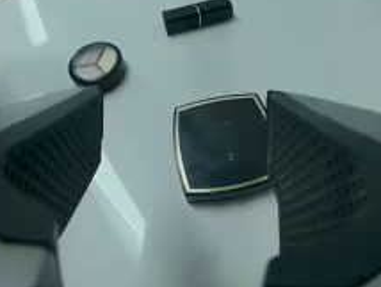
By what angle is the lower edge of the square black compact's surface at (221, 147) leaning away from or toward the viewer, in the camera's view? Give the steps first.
Normal (right, down, forward): [-0.08, -0.41, -0.91]
Result: Toward by 23°
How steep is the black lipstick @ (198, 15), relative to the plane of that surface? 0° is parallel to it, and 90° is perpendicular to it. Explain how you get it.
Ends: left (164, 24); right (232, 6)
Axis, right to left (right, down, forward): [-0.96, 0.28, -0.04]
Other normal: [-0.08, -0.41, -0.91]
Result: 0°
